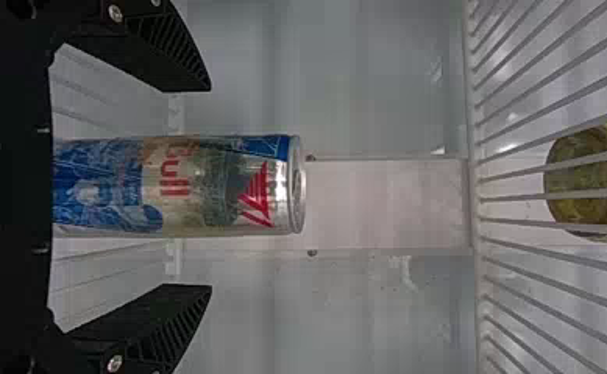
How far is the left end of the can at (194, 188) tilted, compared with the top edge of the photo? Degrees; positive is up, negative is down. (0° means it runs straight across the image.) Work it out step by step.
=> Ends: left (53, 189); right (305, 187)
Result: 0
